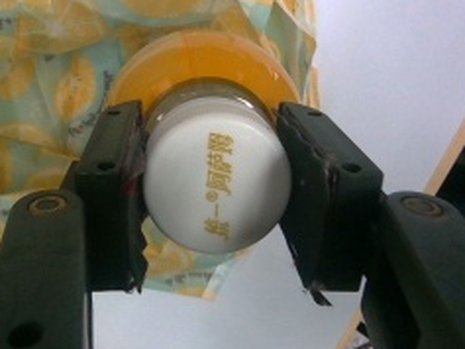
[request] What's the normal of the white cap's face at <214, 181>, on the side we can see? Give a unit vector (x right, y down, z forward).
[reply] [0.14, 0.30, -0.94]
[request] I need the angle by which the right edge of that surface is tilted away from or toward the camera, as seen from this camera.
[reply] 6° away from the camera
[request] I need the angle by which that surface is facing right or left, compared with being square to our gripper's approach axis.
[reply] 0°
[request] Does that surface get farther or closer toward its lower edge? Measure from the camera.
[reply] Farther
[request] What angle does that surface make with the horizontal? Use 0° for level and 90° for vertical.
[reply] 5°
